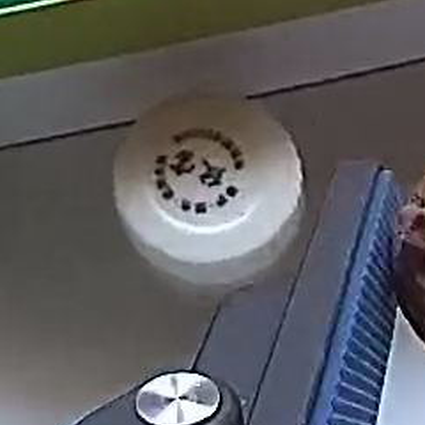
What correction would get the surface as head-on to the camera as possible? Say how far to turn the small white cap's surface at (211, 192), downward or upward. Turn it down by 22 degrees.
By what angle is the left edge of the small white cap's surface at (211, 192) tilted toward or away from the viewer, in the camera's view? Away by 6 degrees.
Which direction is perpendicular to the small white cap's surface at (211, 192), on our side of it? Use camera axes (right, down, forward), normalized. x=-0.10, y=-0.36, z=-0.93
